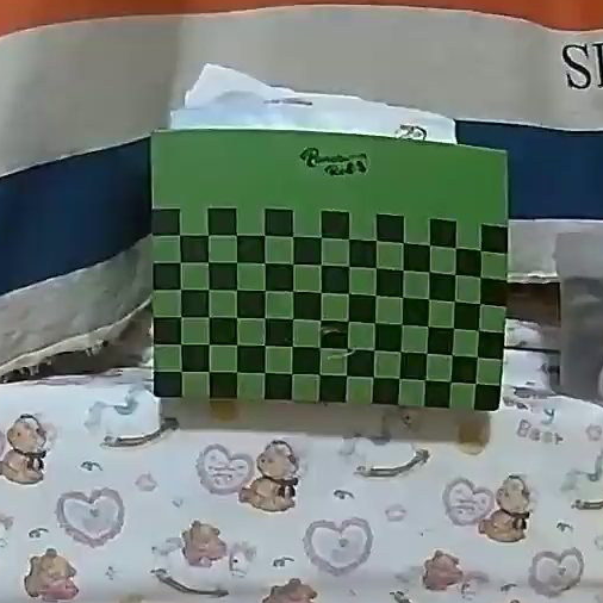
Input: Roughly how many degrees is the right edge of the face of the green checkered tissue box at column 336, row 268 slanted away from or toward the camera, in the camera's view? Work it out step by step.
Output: Normal (right, down, forward): x=0.09, y=0.03, z=-1.00
Result: 8 deg away.
